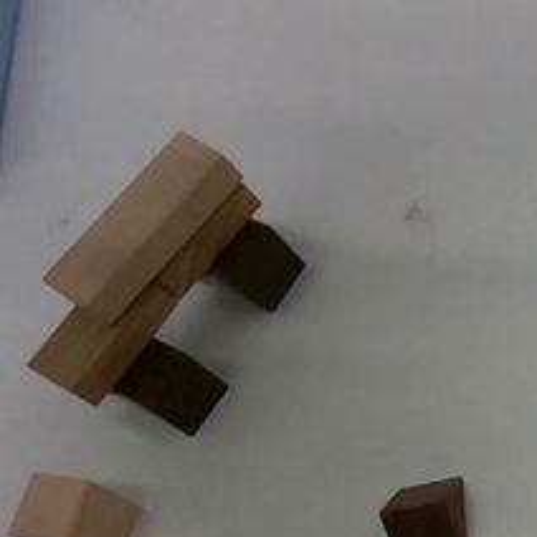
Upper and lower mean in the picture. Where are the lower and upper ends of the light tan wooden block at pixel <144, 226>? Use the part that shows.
<75, 305> and <213, 148>
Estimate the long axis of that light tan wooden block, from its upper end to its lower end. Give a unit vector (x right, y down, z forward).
(-0.62, 0.77, -0.15)
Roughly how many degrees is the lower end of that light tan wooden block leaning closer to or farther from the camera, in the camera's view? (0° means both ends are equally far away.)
Closer to the camera by 7°
